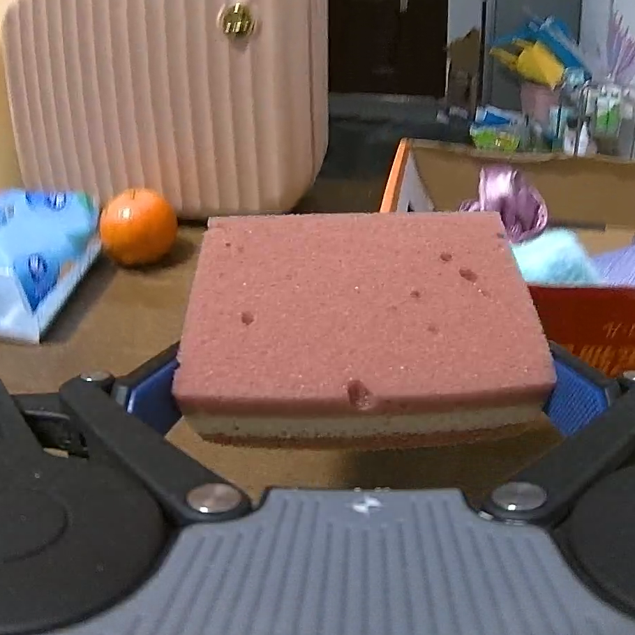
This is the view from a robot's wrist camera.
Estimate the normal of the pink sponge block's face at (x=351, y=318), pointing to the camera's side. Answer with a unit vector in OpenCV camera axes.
(-0.03, -0.62, -0.79)
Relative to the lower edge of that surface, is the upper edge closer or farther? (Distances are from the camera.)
farther
